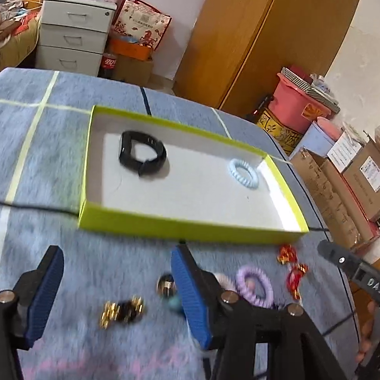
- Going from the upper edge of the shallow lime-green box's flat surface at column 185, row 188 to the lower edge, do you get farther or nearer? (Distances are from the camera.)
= Nearer.
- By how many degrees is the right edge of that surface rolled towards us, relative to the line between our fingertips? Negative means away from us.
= -14
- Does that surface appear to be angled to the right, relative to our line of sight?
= Yep.
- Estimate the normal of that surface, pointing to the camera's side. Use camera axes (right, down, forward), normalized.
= x=0.46, y=-0.63, z=-0.62
